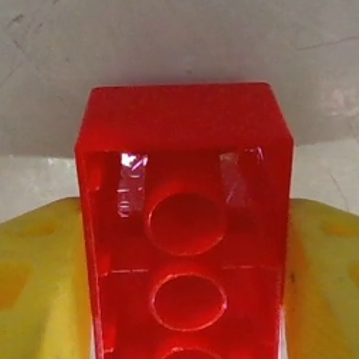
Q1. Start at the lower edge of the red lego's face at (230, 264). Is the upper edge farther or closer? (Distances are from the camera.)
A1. Closer.

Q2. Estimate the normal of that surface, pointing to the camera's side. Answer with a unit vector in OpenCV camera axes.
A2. [0.01, 0.47, -0.88]

